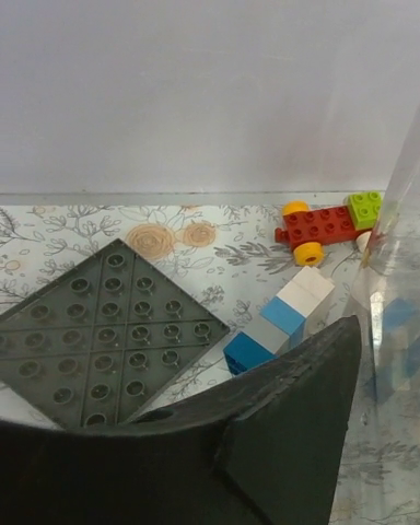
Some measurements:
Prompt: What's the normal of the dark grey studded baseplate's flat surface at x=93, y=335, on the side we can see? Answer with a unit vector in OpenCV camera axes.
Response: [-0.07, -0.43, -0.90]

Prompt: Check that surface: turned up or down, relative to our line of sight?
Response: Up.

